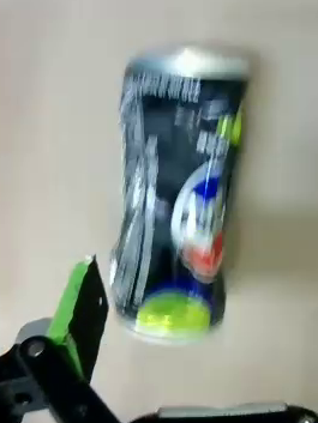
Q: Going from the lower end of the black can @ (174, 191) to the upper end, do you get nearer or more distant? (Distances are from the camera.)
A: Nearer
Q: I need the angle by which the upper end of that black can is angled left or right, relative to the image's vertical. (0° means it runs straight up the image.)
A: Right by 6 deg
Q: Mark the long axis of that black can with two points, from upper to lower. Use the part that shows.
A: (191, 44) and (159, 338)
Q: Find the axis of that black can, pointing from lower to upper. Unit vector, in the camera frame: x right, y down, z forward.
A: [0.09, -0.94, -0.32]
